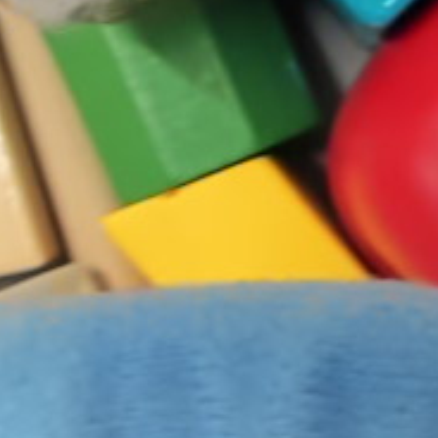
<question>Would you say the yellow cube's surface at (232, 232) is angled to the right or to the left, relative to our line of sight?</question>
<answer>Left</answer>
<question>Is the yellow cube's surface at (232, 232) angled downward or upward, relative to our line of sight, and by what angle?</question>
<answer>Down by 2 degrees</answer>
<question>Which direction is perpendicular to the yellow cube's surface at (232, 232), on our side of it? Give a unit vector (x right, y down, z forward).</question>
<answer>x=-0.18, y=0.02, z=-0.98</answer>
